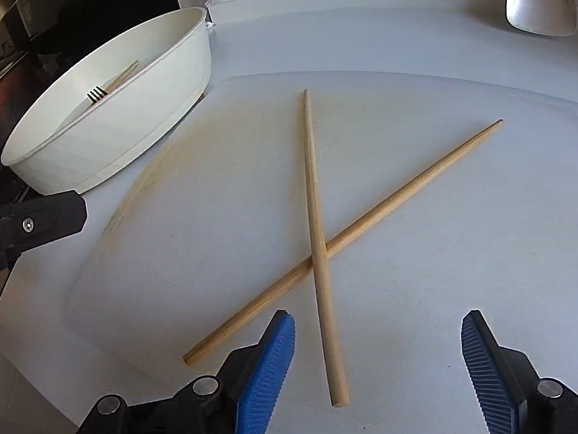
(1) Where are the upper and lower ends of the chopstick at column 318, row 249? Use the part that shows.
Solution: column 305, row 89 and column 340, row 407
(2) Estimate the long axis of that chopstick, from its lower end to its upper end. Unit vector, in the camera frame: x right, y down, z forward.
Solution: (-0.03, -0.75, 0.66)
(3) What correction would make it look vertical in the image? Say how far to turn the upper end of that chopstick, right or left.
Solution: Turn it 6° right.
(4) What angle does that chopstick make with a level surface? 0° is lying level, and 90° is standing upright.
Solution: 1°.
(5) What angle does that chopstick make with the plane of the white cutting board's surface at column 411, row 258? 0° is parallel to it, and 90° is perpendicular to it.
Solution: 1°.
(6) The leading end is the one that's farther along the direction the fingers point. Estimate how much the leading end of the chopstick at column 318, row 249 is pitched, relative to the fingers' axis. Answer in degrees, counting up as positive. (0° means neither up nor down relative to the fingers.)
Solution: 39
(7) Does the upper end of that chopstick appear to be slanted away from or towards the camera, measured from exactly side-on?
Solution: Away.
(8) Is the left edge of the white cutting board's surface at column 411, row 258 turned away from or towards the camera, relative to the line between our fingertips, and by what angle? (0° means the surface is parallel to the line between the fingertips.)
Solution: 4° away.
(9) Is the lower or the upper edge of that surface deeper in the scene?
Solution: Upper.
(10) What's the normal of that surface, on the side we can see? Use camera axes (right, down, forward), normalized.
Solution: (-0.26, -0.62, -0.74)
